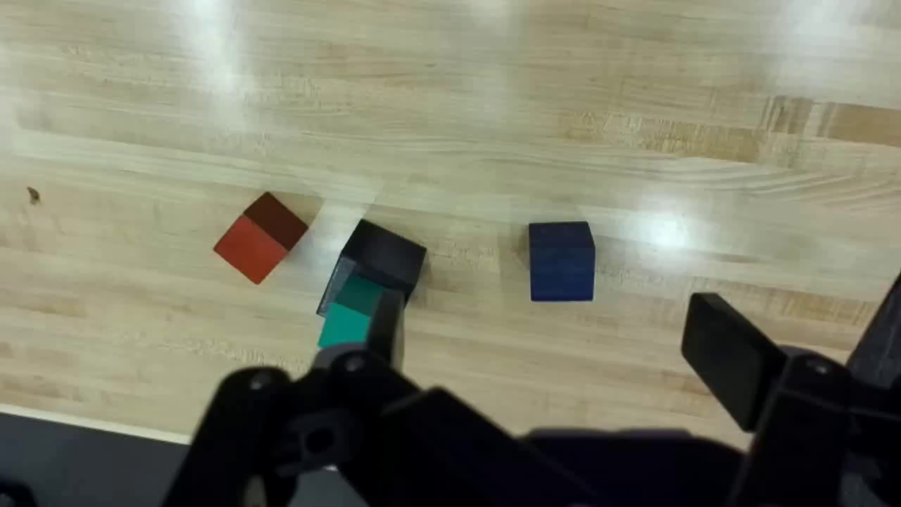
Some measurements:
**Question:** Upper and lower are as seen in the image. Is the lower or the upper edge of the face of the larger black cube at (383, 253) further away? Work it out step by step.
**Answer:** Normal (right, down, forward): (0.41, -0.77, -0.48)
Result: the upper edge

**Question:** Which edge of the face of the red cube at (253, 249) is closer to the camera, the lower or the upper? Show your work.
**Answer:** Normal (right, down, forward): (-0.12, 0.46, -0.88)
Result: the upper edge

